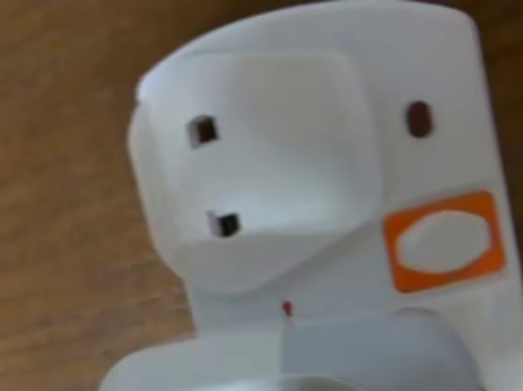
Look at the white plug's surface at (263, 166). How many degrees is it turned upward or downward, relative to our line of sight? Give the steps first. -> Normal (right, down, forward): x=-0.21, y=-0.05, z=-0.98
Result: 5 degrees up.
